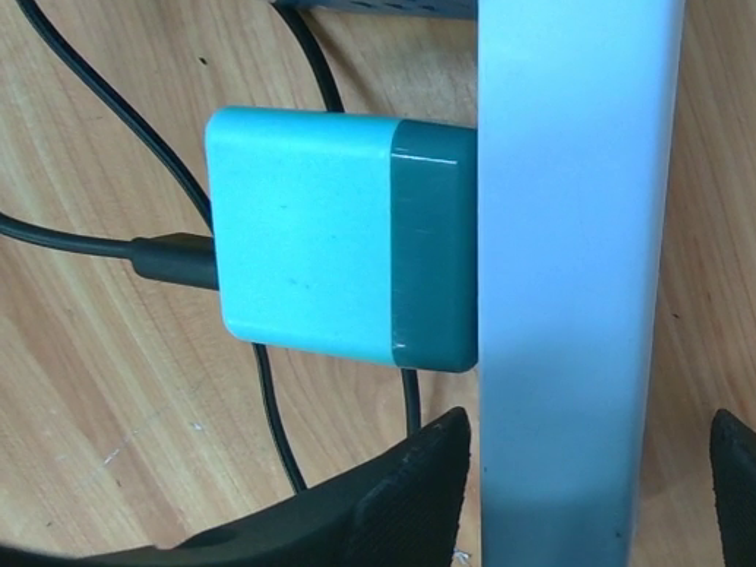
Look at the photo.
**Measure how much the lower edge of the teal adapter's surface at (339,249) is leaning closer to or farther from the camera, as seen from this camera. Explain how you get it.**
Normal (right, down, forward): (-0.46, 0.22, -0.86)
Result: Farther by 12°

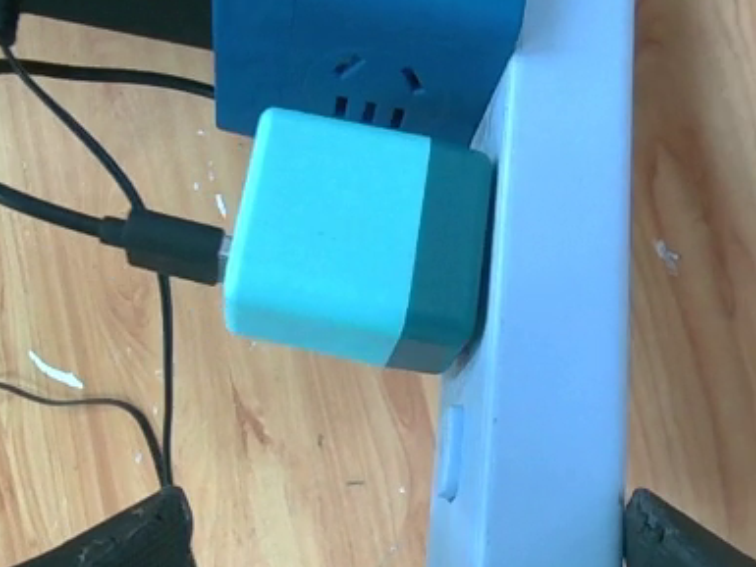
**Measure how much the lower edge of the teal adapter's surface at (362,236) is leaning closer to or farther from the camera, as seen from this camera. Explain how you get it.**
Normal (right, down, forward): (0.01, -0.30, -0.95)
Result: Closer by 20°

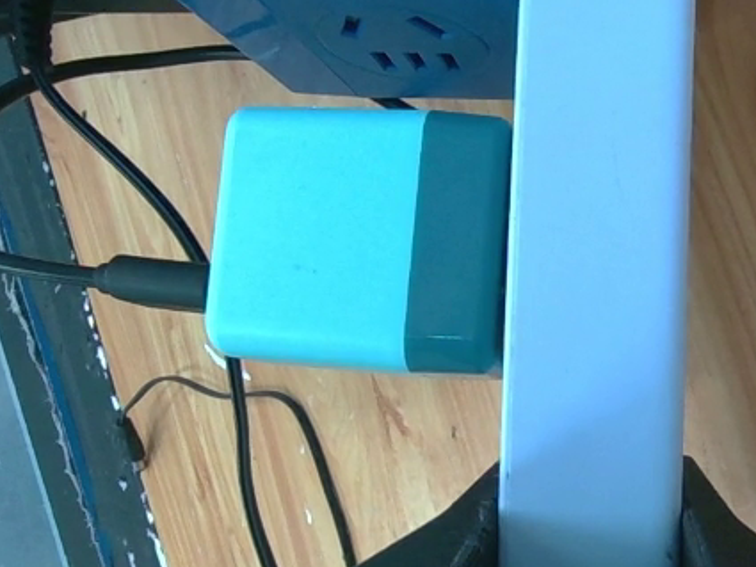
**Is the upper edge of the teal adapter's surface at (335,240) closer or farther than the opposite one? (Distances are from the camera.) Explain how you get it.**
Normal (right, down, forward): (-0.38, -0.15, -0.91)
Result: Farther

